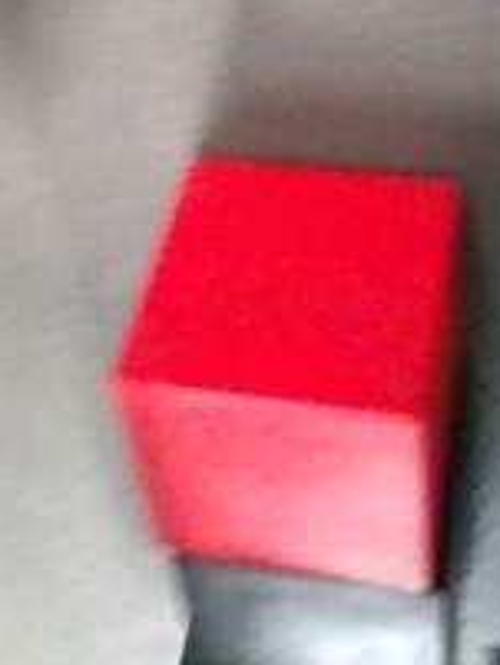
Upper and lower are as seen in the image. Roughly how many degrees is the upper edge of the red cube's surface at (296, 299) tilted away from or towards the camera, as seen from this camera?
Away by 40 degrees

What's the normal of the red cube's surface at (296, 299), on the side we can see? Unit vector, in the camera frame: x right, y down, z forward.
[-0.06, -0.62, -0.78]

